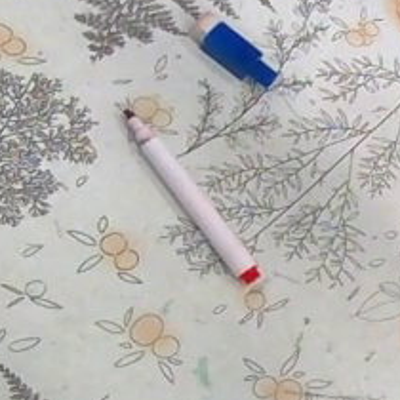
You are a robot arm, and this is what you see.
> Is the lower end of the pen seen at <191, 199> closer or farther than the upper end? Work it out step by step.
Ends: lower <255, 281>; upper <124, 111>
Axis, upper to lower (right, down, forward): (0.57, 0.80, -0.20)
Result: Closer
